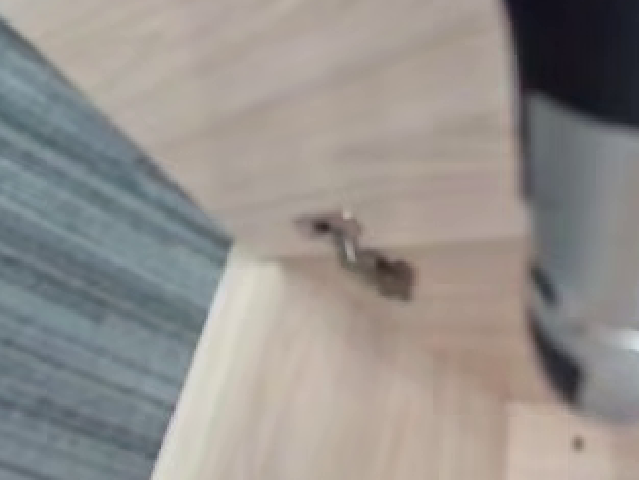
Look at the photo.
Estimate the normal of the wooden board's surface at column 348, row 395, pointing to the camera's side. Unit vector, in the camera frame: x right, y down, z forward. [0.64, -0.04, -0.77]
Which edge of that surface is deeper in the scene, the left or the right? the right edge
